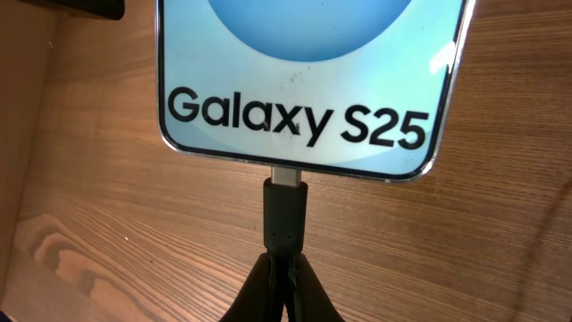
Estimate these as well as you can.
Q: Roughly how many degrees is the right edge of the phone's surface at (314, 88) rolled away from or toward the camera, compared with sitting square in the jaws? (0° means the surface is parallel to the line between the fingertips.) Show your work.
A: Normal (right, down, forward): (-0.19, 0.25, -0.95)
Line between the fingertips: (1.00, 0.01, 0.00)
Result: Toward by 11°.
